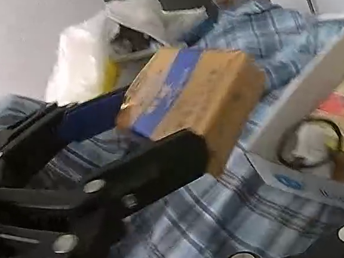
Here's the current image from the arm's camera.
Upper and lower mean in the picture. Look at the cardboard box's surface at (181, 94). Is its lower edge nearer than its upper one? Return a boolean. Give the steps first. Normal (right, down, forward): (-0.67, -0.51, -0.54)
Result: true
